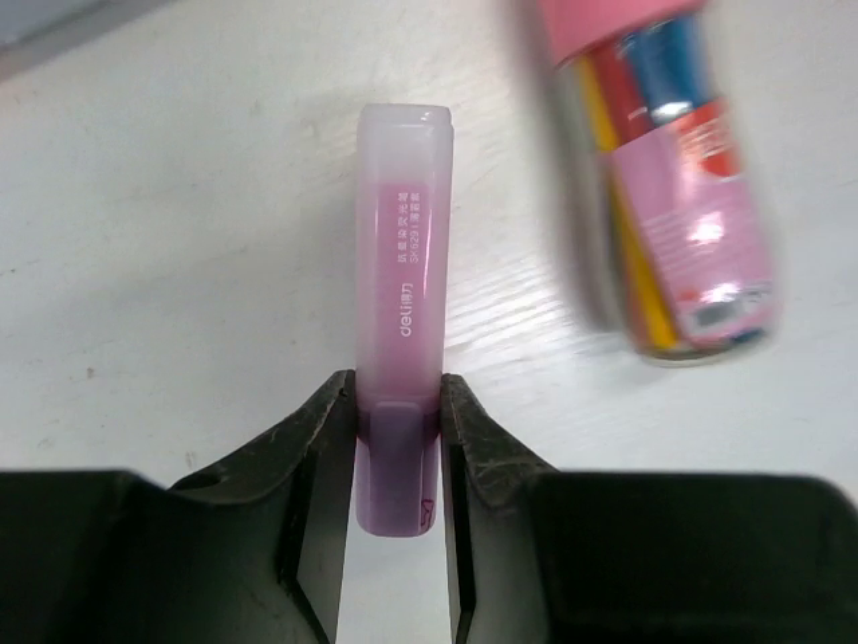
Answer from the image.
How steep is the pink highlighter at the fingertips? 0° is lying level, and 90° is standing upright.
1 degree

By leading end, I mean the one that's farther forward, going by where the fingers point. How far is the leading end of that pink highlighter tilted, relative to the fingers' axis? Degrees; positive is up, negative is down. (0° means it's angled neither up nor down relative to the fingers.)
50

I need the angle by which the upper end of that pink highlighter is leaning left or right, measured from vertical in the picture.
2 degrees right

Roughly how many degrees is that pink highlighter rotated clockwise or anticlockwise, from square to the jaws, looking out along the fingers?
3 degrees clockwise

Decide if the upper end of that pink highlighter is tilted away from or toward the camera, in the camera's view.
toward the camera

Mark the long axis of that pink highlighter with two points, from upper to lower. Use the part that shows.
(410,105) and (397,537)

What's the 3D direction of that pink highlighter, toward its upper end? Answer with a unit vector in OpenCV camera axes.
x=0.04, y=-0.98, z=-0.18

